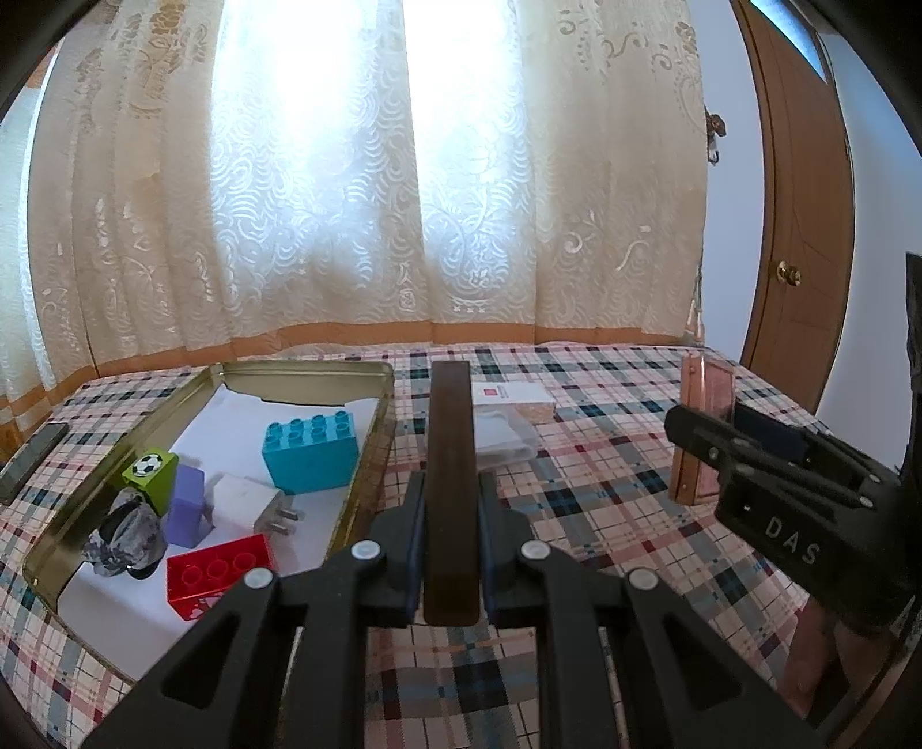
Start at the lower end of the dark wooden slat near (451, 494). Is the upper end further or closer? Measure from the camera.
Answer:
further
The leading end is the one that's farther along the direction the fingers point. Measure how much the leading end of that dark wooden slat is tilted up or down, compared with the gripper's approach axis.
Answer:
32° up
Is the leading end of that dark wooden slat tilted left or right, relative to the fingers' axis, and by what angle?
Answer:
0°
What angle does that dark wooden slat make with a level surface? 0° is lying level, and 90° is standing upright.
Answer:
18°
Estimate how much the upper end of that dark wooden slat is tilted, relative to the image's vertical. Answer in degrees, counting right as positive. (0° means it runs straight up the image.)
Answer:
0
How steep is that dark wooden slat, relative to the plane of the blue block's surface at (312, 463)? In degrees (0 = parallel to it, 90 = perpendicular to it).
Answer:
62°
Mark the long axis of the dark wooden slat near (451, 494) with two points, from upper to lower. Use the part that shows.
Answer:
(450, 361) and (452, 625)
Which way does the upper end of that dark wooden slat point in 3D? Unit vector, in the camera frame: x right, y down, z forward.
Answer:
x=-0.02, y=-0.69, z=0.72
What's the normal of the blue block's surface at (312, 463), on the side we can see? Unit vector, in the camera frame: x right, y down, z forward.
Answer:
x=0.34, y=0.35, z=-0.87
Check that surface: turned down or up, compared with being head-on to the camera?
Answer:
down
